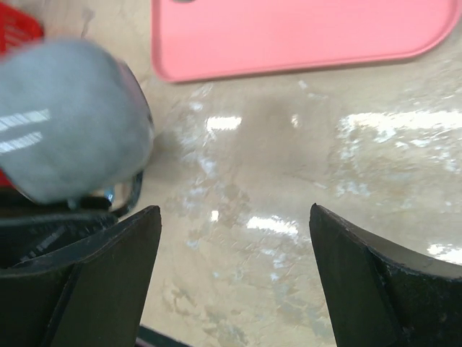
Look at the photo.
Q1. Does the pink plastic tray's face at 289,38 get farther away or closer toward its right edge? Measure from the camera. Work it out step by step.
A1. Normal (right, down, forward): [-0.50, 0.07, -0.86]
Result: Closer.

